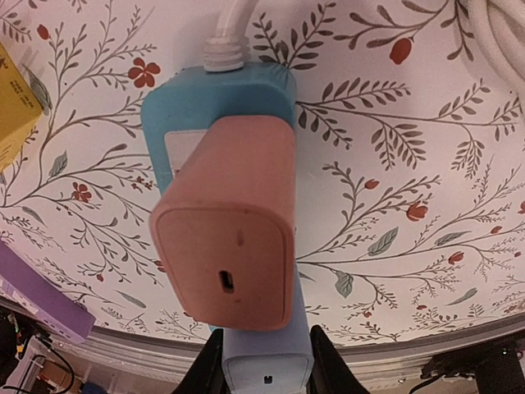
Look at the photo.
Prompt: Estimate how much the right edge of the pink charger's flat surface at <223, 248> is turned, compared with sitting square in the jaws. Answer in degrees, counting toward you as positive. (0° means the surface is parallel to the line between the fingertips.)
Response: 7

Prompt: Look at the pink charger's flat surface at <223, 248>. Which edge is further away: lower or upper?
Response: lower

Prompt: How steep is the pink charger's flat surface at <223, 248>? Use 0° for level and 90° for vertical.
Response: 2°

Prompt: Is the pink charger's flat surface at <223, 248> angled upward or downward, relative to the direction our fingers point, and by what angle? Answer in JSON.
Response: {"direction": "down", "degrees": 9}

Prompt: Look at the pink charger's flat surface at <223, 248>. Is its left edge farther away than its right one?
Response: yes

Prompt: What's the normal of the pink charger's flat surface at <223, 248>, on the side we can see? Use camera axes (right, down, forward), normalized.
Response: (-0.11, 0.56, -0.82)

